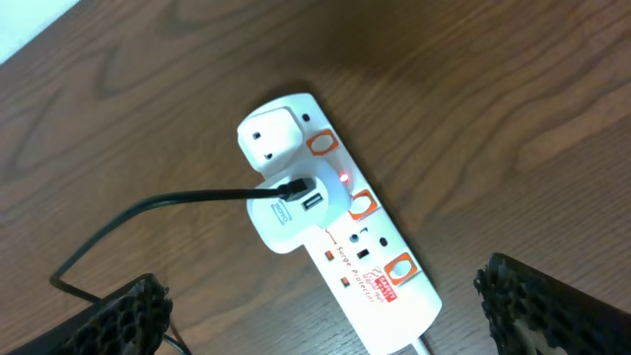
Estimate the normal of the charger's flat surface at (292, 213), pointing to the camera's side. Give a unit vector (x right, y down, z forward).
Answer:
(-0.23, 0.00, -0.97)
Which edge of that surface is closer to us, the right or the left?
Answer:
The right edge.
